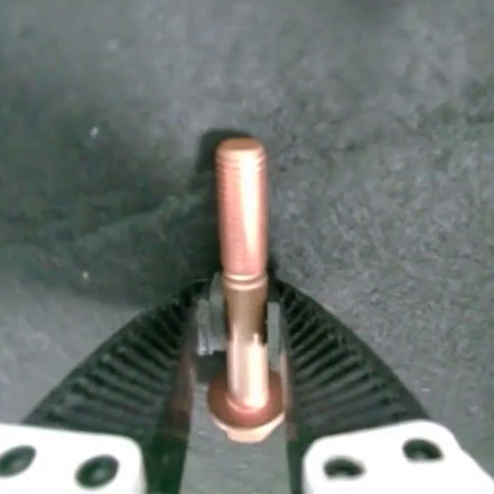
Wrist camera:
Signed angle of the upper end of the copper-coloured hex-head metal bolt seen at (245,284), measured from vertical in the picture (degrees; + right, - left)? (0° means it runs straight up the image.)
-1
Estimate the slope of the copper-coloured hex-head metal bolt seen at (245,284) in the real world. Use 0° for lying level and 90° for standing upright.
8 degrees
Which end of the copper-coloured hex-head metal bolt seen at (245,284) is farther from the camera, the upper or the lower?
The lower end
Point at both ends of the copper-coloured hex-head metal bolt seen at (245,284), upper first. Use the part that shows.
(242,137) and (248,442)
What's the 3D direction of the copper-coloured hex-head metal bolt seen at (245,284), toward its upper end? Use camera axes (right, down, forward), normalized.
(-0.02, -0.91, -0.42)
